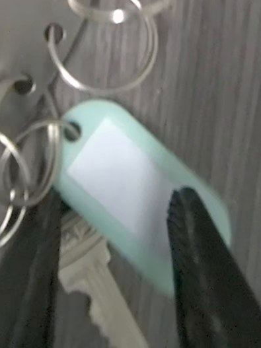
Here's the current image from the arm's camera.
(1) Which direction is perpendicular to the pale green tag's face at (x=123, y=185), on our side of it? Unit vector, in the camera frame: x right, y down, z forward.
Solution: (0.31, 0.36, -0.88)
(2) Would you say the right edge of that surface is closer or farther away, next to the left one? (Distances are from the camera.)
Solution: Farther away
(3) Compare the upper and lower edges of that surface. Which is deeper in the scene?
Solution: Lower
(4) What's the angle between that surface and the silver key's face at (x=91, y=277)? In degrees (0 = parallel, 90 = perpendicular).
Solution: 6°
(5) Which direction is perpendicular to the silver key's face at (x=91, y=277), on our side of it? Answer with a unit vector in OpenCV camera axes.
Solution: (0.38, 0.43, -0.82)
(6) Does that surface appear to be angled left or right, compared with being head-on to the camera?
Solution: Right
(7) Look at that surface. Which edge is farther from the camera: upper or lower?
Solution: Lower
